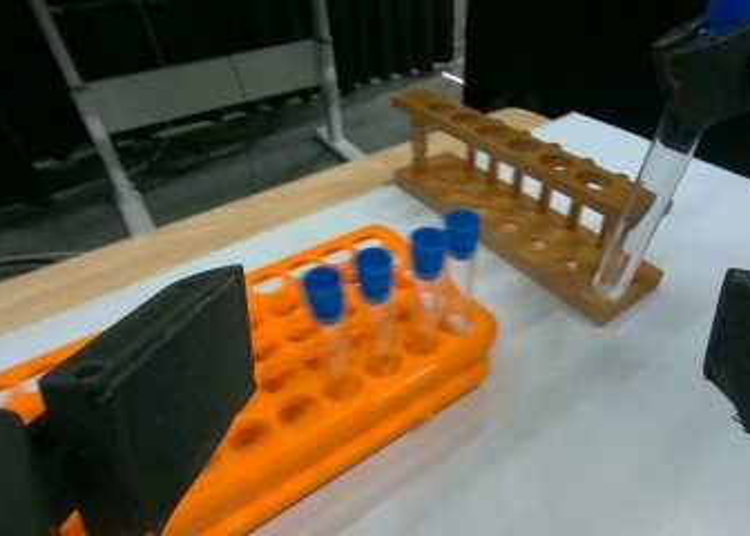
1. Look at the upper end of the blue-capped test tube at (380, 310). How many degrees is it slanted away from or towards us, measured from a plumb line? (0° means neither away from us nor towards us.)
5 degrees towards us.
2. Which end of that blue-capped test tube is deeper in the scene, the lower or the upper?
The lower end.
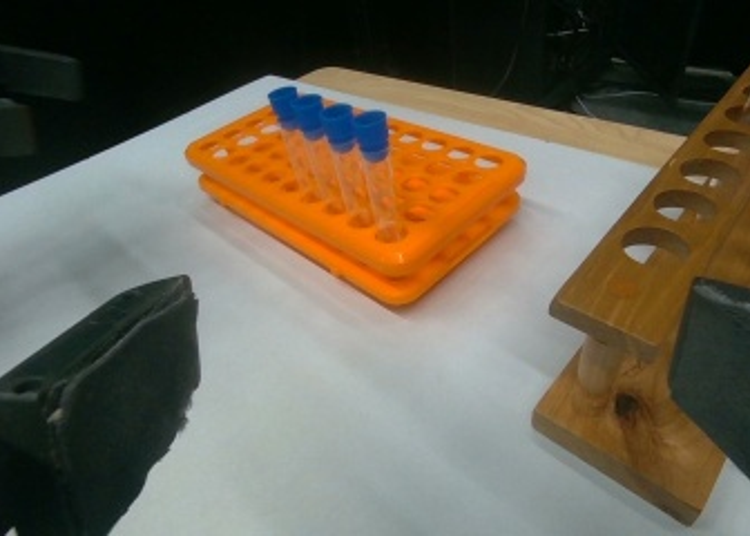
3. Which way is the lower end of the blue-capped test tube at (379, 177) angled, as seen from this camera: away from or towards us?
Away from us.
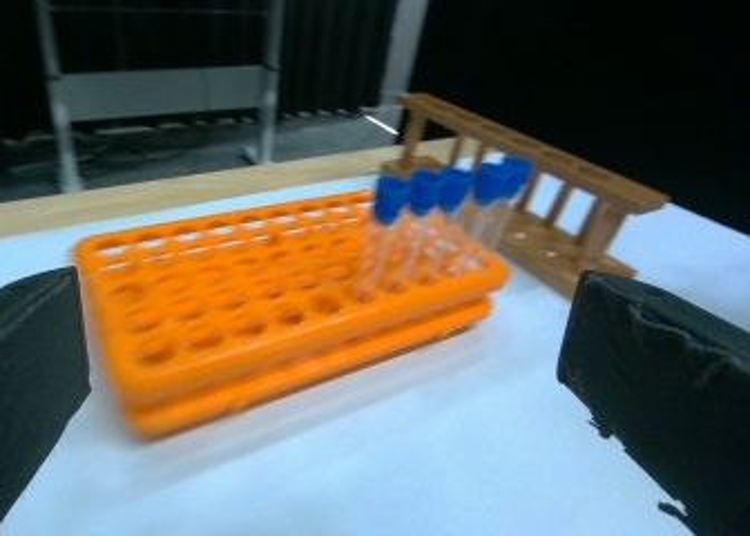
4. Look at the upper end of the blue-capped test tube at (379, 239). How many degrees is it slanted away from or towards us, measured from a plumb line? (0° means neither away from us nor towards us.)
3 degrees towards us.
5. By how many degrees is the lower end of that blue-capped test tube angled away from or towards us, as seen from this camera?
33 degrees away from us.
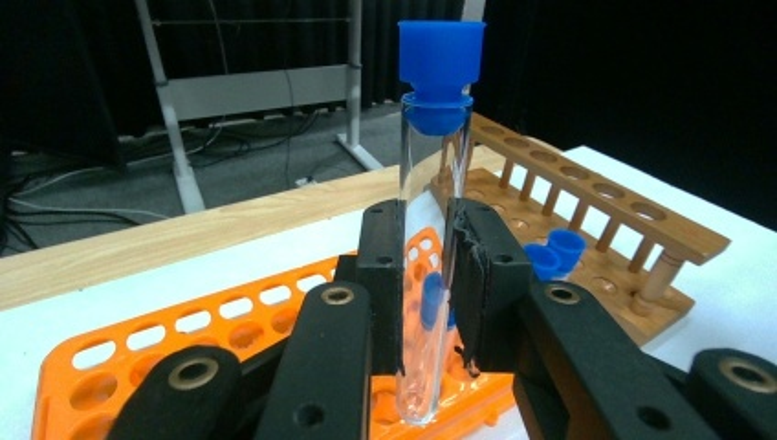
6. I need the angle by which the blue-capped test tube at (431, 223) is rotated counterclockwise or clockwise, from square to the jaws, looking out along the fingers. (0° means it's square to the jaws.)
0 degrees.
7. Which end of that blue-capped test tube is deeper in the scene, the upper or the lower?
The lower end.
